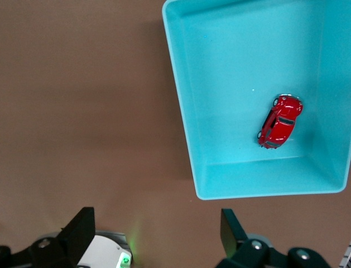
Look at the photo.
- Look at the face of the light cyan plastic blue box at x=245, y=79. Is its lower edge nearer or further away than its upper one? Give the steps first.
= Normal (right, down, forward): [-0.11, 0.43, -0.89]
Result: further away
